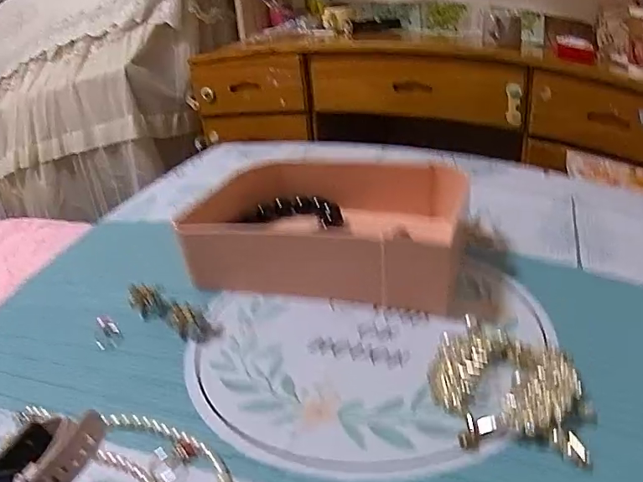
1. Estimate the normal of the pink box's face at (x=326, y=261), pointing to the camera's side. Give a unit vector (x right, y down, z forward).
(-0.35, 0.45, -0.82)
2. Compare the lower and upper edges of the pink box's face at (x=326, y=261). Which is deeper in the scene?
The lower edge.
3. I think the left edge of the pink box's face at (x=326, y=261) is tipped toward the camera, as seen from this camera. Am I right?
No.
